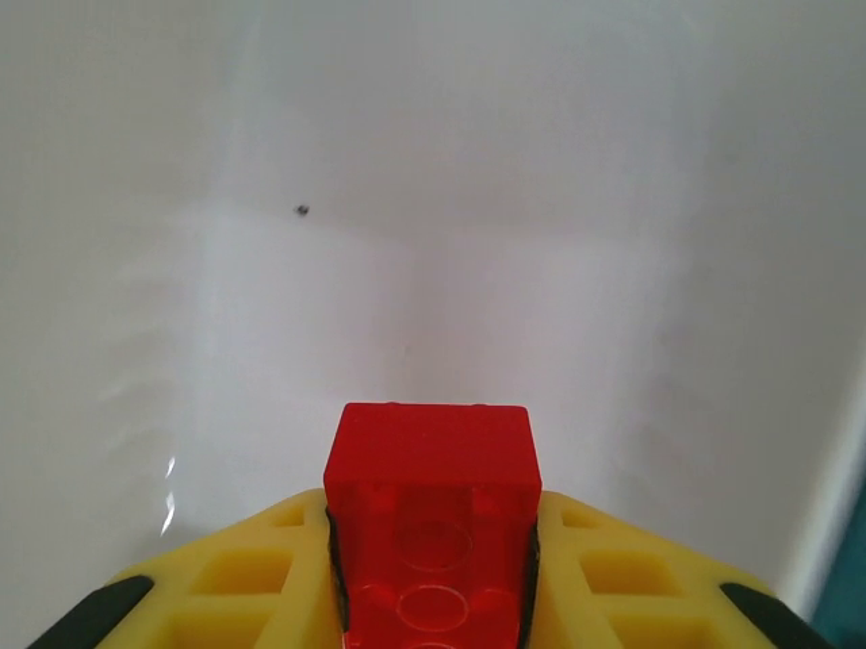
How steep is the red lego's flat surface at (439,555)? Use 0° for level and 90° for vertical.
6°.

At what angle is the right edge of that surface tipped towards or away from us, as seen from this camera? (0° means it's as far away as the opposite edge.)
Away by 1°.

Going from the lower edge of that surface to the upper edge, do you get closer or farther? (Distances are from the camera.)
Closer.

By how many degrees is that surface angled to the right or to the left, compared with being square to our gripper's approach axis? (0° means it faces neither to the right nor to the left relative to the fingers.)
Right by 1°.

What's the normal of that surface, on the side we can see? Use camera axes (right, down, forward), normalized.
(0.01, 0.26, -0.97)

